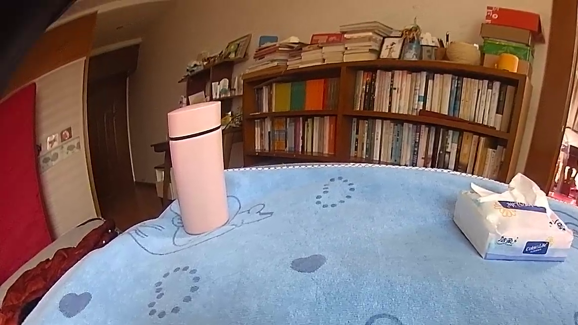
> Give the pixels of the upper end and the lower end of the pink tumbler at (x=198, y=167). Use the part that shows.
(x=194, y=104) and (x=207, y=231)
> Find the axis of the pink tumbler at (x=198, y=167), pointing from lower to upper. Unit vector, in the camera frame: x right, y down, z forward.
x=-0.01, y=-0.95, z=-0.33
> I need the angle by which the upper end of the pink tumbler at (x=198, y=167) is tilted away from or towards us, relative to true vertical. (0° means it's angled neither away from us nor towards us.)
towards by 5 degrees
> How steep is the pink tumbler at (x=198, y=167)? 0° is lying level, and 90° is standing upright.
85 degrees
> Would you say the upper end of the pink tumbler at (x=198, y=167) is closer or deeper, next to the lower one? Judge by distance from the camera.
closer
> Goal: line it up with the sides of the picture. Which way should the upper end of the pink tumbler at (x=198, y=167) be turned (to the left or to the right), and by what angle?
turn it right by 6 degrees
